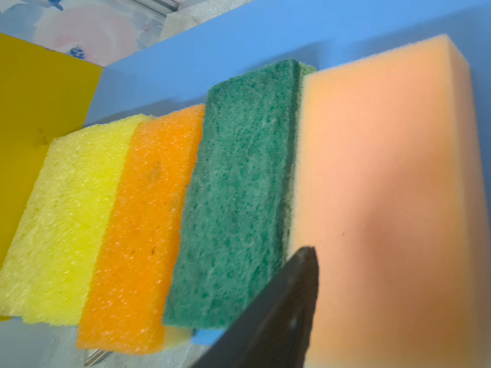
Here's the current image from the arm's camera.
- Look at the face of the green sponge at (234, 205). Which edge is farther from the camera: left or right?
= Left
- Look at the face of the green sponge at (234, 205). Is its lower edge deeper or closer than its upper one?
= Closer
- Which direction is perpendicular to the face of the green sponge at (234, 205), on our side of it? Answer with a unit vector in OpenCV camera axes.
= [-0.79, -0.14, -0.59]
